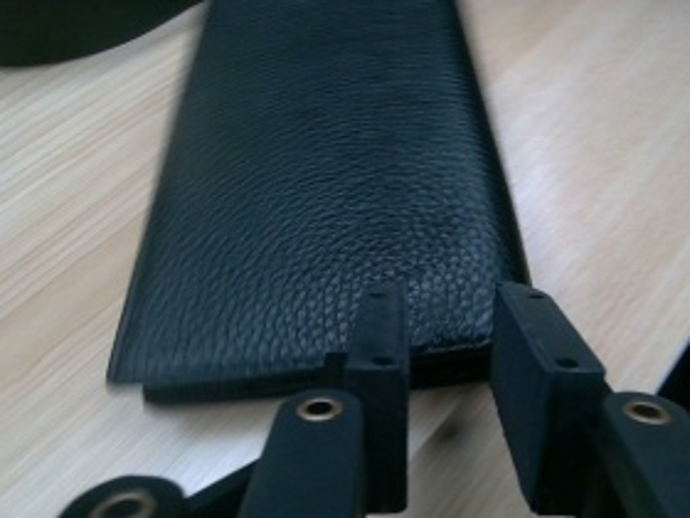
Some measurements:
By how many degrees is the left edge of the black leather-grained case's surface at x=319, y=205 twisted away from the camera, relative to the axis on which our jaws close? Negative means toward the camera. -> 5
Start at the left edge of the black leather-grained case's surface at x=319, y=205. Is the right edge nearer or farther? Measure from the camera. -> Nearer.
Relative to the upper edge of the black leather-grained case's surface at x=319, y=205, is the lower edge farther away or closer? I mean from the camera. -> Closer.
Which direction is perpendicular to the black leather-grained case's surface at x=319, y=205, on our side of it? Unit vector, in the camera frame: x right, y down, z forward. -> (-0.17, -0.55, -0.82)
